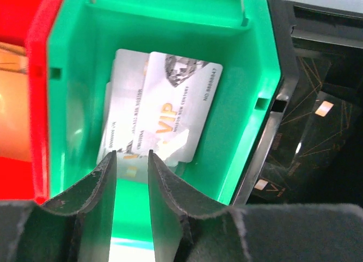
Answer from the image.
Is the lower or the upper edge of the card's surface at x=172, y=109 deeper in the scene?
Lower.
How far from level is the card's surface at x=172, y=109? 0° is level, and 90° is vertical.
0 degrees.
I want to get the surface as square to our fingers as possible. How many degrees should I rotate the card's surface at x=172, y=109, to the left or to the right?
Turn it right by 3 degrees.
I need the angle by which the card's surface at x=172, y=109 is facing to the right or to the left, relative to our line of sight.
Right by 7 degrees.
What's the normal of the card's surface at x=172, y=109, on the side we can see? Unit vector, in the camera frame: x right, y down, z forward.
[0.14, 0.43, -0.89]
